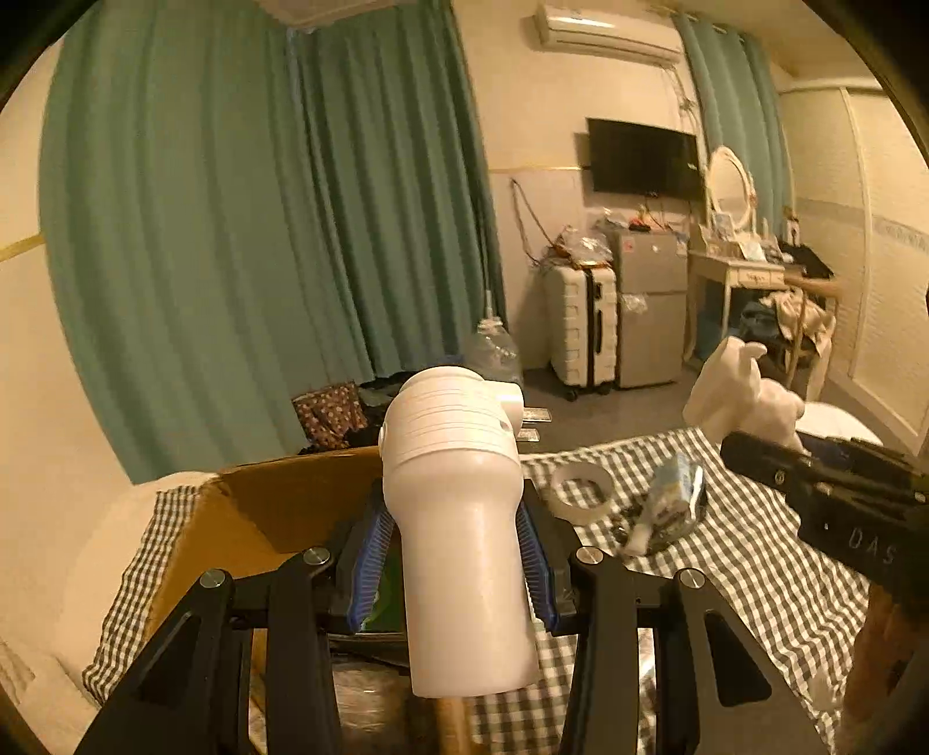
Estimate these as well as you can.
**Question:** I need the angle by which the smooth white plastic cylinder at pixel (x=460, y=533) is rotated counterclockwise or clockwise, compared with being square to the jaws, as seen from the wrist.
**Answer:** Counterclockwise by 7°

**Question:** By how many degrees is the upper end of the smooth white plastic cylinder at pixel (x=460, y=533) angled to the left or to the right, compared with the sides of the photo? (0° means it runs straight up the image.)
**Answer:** To the left by 5°

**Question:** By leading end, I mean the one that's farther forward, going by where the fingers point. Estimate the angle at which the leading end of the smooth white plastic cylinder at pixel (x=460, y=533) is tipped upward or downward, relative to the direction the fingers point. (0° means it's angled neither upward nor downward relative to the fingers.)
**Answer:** Upward by 46°

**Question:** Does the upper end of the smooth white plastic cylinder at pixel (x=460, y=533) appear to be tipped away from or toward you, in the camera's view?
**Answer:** Away from me

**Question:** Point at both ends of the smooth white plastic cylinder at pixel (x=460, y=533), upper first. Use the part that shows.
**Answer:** (x=445, y=367) and (x=476, y=695)

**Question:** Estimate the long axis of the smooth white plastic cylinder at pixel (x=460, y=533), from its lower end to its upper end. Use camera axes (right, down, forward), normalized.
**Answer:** x=-0.10, y=-0.84, z=0.53

